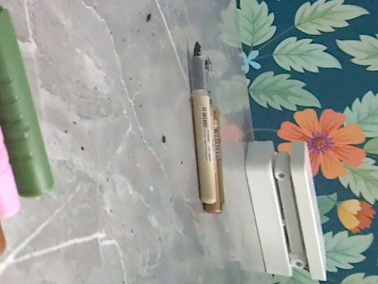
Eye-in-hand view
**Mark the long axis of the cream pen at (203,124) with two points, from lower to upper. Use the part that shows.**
(211,209) and (195,43)

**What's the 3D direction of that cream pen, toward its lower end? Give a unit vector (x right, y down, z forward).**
[0.05, 0.99, -0.16]

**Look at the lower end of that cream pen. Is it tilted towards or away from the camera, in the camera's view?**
towards

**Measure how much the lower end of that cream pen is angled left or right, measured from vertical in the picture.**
right by 6°

